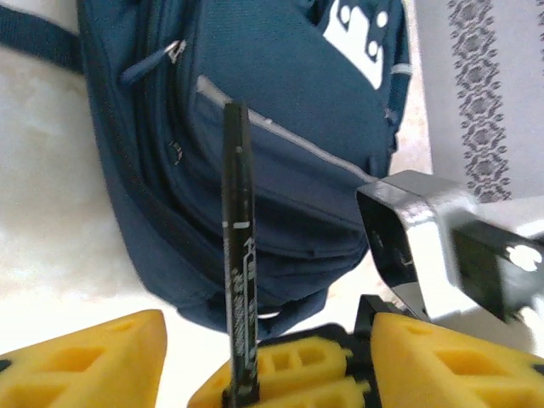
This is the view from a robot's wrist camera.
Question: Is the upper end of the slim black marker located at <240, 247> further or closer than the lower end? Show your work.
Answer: Ends: upper <235, 103>; lower <246, 406>
Axis, lower to upper (right, down, forward): (-0.01, -0.97, -0.25)
Result: closer

